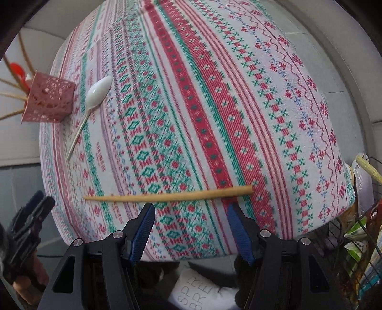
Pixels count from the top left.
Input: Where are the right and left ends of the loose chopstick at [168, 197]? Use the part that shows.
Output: [253, 189] and [83, 198]
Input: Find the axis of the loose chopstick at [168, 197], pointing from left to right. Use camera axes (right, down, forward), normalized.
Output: x=0.95, y=-0.15, z=-0.29
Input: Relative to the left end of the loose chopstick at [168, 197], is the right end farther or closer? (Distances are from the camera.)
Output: Closer
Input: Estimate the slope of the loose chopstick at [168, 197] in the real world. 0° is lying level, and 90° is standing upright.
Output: 0 deg
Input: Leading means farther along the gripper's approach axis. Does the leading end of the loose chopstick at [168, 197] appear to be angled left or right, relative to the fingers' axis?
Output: Left
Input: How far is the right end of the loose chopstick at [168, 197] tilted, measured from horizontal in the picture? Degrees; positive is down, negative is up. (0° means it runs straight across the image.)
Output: -3
